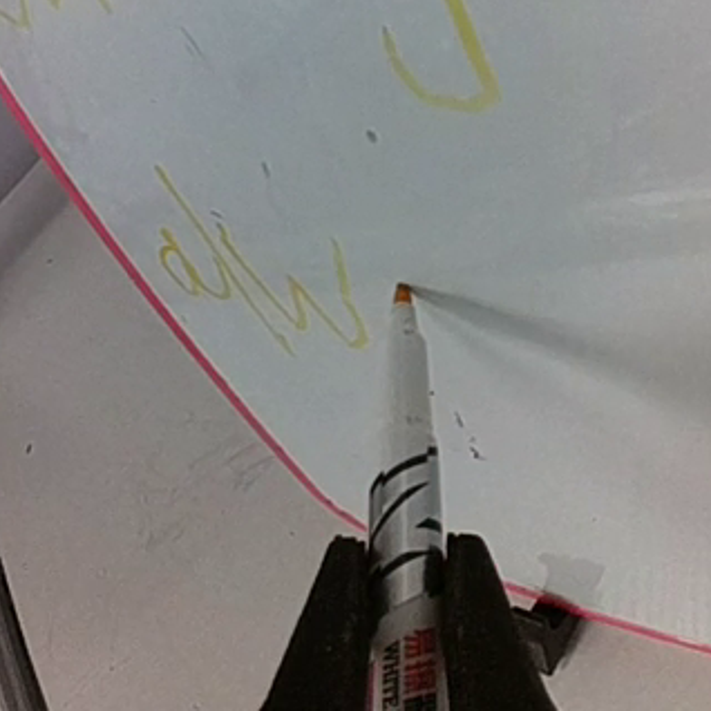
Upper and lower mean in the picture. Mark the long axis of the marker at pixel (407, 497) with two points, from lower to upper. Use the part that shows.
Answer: (404, 710) and (409, 285)
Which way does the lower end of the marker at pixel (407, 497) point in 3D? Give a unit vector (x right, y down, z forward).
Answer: [-0.07, 0.61, -0.79]
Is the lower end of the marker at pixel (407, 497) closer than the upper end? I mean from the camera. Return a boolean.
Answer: True
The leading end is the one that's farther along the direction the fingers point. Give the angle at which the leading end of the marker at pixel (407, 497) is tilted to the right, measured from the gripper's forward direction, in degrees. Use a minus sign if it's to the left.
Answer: 0
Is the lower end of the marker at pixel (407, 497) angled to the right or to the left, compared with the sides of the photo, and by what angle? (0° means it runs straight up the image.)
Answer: 1° to the left
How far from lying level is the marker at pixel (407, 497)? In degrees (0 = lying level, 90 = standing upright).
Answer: 20°
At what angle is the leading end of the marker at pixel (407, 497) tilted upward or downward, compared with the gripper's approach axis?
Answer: 2° downward
